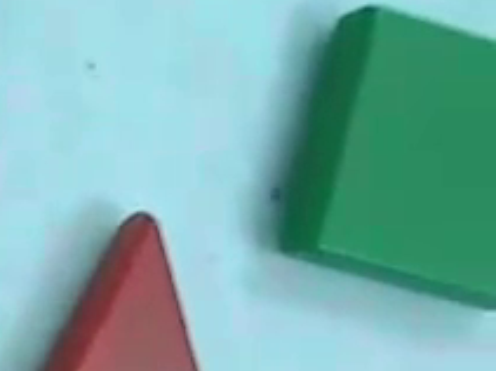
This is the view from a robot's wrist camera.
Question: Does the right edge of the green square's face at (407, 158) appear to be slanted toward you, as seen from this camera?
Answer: No

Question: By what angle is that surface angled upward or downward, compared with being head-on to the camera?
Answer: Upward by 8 degrees

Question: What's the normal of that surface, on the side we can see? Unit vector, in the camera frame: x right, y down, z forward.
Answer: (0.44, -0.10, -0.89)

